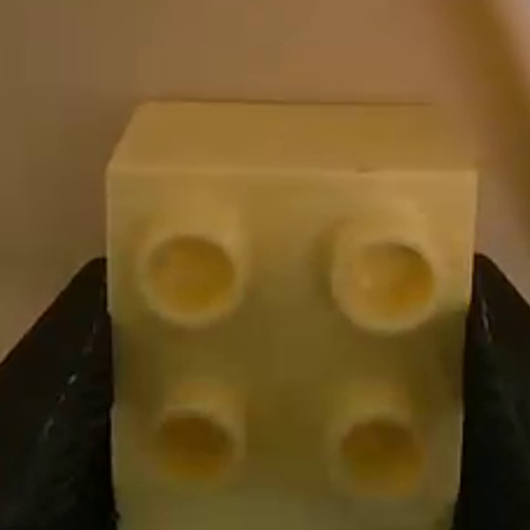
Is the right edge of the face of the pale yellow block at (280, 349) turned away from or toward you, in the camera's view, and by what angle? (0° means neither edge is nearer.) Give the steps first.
Normal (right, down, forward): x=-0.04, y=0.33, z=-0.94
Result: 2° toward
